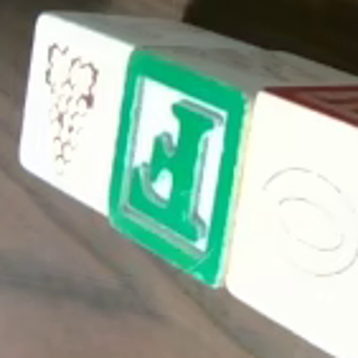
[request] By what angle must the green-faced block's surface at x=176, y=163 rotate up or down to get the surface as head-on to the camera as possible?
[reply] Turn it up by 6 deg
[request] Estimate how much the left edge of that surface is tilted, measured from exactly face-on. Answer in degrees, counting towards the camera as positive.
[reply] -55
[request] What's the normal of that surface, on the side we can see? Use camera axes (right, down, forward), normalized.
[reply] (-0.82, 0.07, -0.57)
